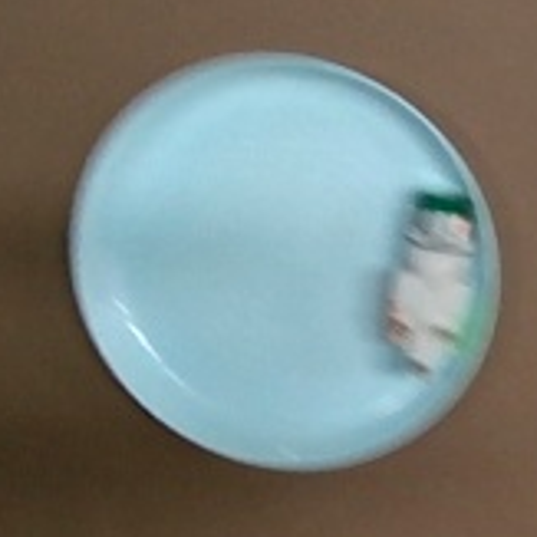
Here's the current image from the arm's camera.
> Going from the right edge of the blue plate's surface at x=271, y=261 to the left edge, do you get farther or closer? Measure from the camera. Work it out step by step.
Normal (right, down, forward): (-0.20, 0.19, -0.96)
Result: farther
